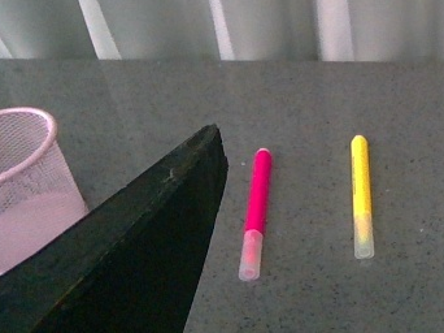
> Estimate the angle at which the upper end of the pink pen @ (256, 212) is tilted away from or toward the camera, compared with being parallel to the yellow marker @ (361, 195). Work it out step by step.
Ends: upper (263, 148); lower (248, 280)
Axis, lower to upper (right, down, forward): (0.12, -0.72, 0.68)
Other ends: upper (358, 135); lower (365, 258)
Other axis, lower to upper: (0.16, -0.71, 0.69)
Result: toward by 1 deg
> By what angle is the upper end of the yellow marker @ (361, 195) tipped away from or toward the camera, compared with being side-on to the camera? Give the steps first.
Ends: upper (358, 135); lower (365, 258)
Axis, lower to upper (right, down, forward): (0.16, -0.71, 0.69)
Result: away by 42 deg
